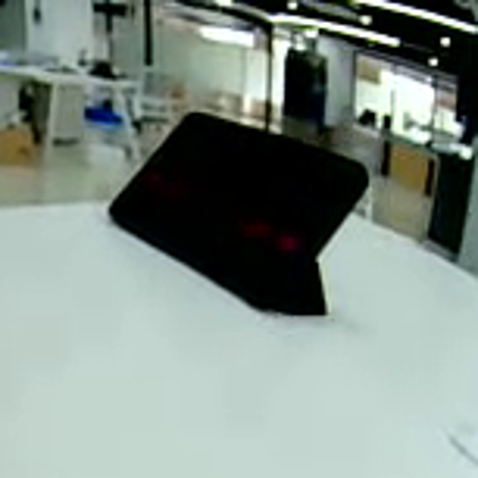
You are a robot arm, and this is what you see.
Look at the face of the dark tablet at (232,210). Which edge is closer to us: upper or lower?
the lower edge
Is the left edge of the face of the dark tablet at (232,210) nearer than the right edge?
no
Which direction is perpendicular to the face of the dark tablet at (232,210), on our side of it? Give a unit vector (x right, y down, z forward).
x=-0.38, y=-0.65, z=-0.66
